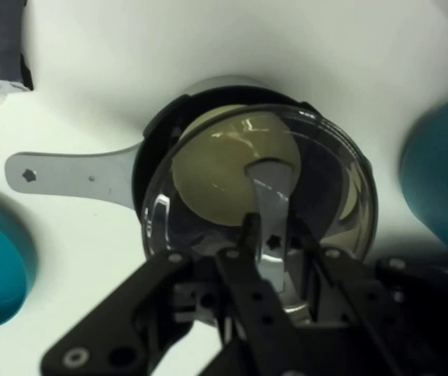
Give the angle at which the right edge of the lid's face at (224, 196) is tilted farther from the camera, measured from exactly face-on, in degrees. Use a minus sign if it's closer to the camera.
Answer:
6
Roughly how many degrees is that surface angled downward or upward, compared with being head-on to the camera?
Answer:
18 degrees down
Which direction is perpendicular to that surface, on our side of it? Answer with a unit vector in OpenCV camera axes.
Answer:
x=0.09, y=0.28, z=-0.96
